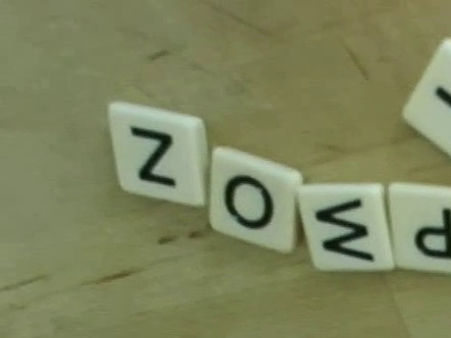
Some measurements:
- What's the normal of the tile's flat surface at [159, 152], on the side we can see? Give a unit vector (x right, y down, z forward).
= x=-0.54, y=0.23, z=-0.81
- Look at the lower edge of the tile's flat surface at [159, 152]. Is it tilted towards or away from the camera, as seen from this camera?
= away
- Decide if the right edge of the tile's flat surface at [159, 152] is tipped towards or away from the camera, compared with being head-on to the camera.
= towards
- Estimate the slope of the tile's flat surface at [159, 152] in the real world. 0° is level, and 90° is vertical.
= 2°
